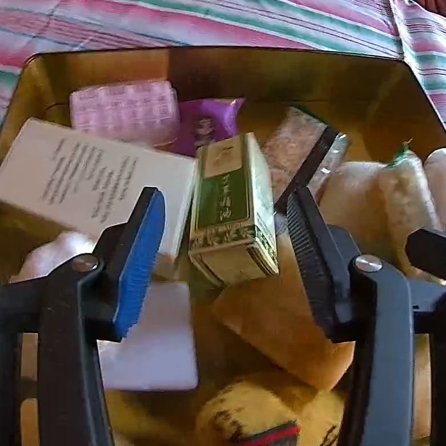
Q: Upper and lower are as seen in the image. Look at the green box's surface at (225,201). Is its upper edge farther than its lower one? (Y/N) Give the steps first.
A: Normal (right, down, forward): (-0.37, -0.52, -0.77)
Result: Y
